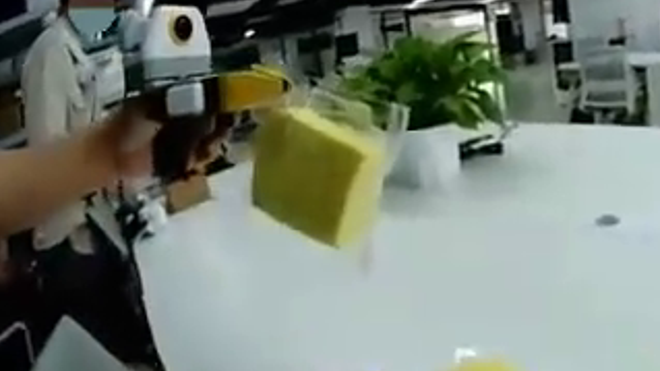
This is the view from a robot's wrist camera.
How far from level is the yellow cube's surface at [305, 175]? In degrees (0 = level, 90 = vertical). 73°
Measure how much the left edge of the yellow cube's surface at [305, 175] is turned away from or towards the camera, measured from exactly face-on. 35° away
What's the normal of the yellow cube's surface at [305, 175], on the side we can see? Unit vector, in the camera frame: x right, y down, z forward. (-0.53, 0.05, -0.85)
